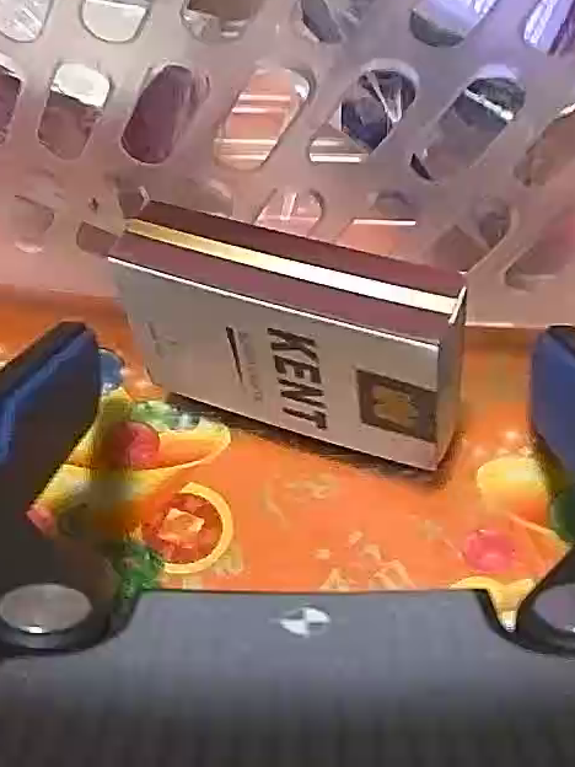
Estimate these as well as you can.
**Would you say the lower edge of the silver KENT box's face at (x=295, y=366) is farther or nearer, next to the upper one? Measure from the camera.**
farther

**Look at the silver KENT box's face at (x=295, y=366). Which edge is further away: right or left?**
left

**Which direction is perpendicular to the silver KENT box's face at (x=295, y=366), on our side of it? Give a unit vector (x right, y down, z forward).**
[-0.39, 0.79, -0.48]

